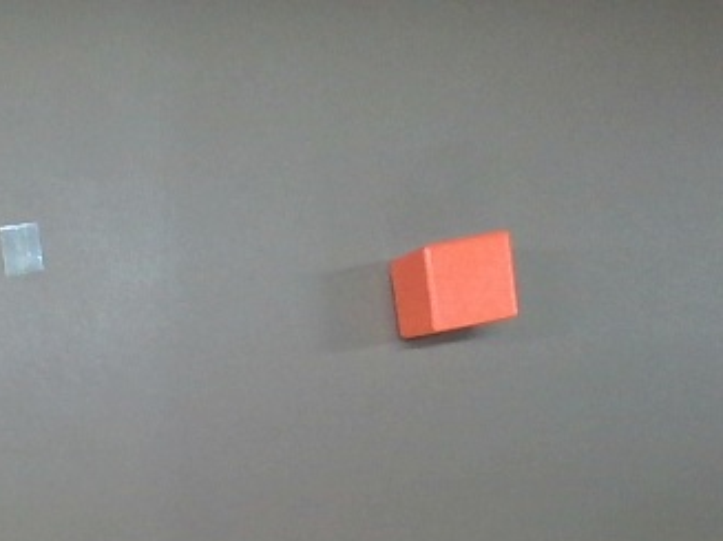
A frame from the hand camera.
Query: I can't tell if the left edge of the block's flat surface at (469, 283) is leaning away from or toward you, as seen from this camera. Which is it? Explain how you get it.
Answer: Normal (right, down, forward): [0.33, -0.12, -0.94]
Result: toward
